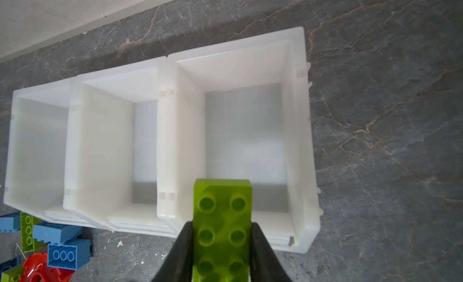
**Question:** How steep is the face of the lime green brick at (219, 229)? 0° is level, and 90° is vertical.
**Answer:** 15°

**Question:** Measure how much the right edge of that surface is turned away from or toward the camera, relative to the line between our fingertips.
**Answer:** toward the camera by 2°

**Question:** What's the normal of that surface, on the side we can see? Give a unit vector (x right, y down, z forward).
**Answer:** (0.04, -0.01, -1.00)

